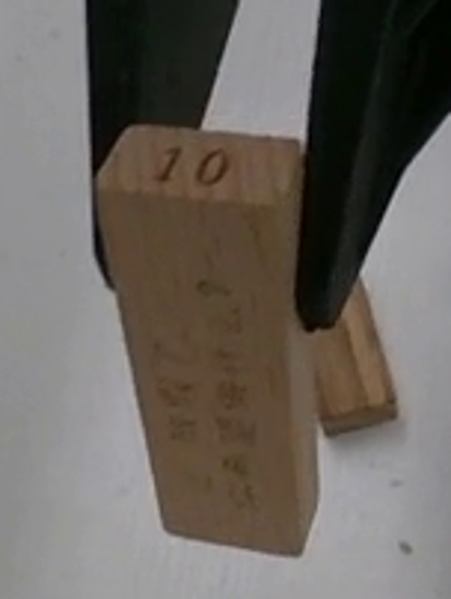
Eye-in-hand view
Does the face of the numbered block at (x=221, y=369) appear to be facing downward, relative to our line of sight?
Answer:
yep
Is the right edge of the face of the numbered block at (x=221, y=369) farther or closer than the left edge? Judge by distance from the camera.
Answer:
closer
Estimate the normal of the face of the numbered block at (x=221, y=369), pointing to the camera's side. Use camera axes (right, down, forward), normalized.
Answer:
(-0.29, 0.67, -0.68)
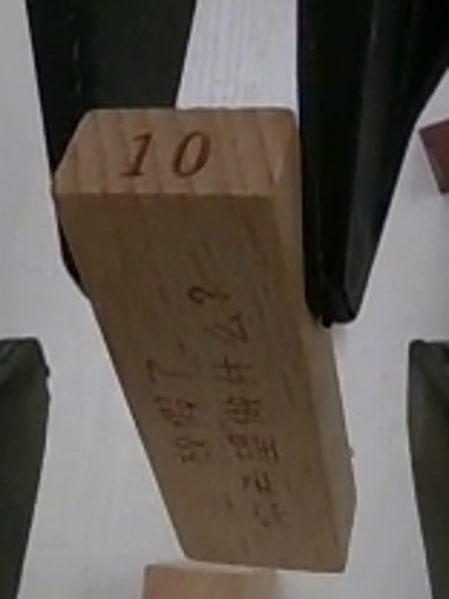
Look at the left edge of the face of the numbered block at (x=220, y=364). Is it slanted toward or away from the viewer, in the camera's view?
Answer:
away from the viewer
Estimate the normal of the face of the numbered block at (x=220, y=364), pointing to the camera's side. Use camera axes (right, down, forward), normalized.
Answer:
(-0.22, 0.73, -0.64)
